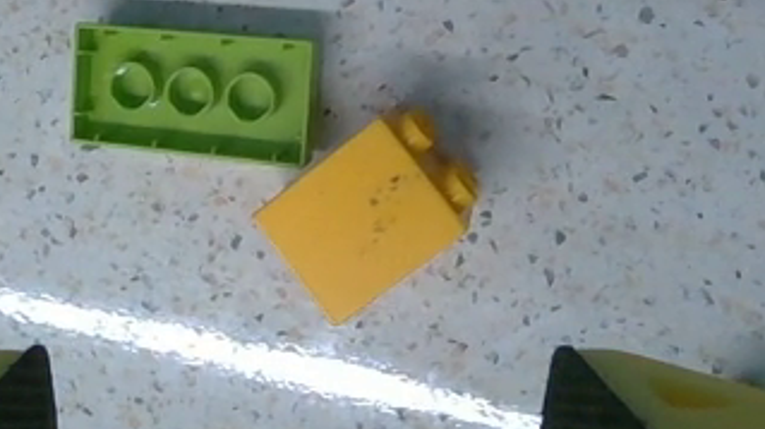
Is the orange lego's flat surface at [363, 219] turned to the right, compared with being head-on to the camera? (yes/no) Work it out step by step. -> Normal (right, down, forward): x=-0.16, y=0.20, z=-0.97
Result: No
